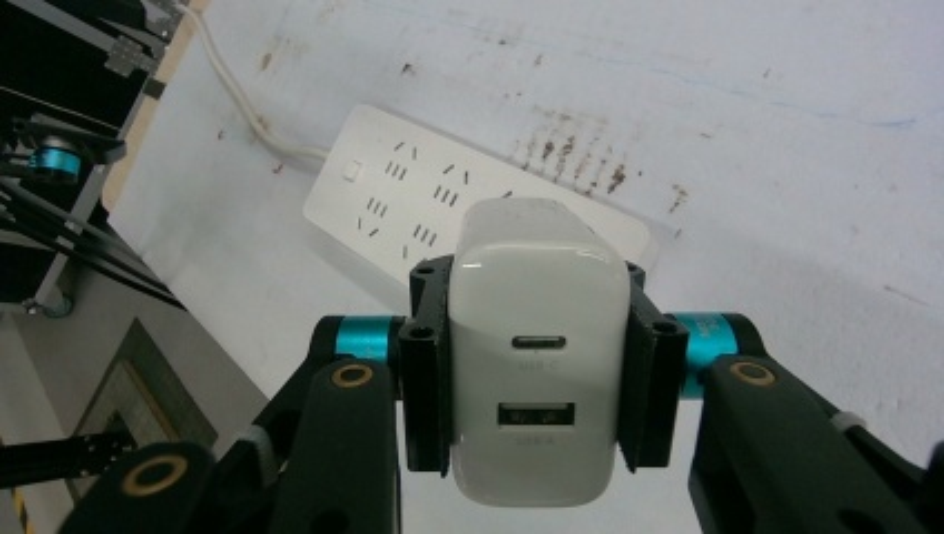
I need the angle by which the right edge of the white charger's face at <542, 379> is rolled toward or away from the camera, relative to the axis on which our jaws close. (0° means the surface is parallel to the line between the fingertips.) toward by 2 deg
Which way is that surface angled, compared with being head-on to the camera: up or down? down
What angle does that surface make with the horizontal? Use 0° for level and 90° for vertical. 37 deg
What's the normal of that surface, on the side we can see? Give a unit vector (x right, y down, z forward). x=-0.02, y=0.25, z=-0.97
